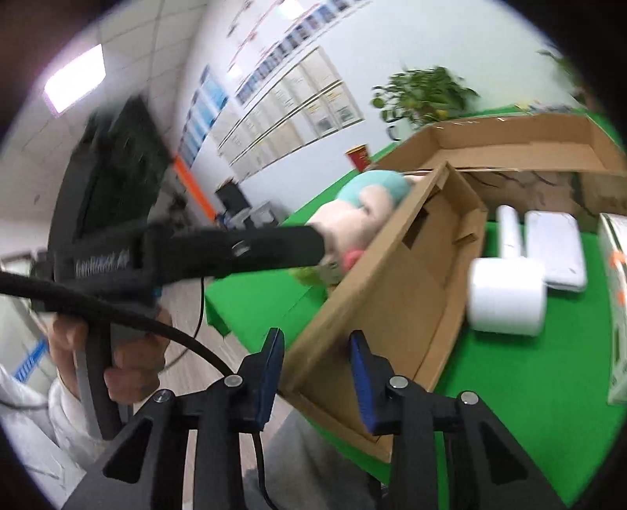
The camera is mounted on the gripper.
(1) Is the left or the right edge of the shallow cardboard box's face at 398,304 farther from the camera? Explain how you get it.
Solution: Normal (right, down, forward): (0.42, -0.30, -0.86)
Result: The right edge.
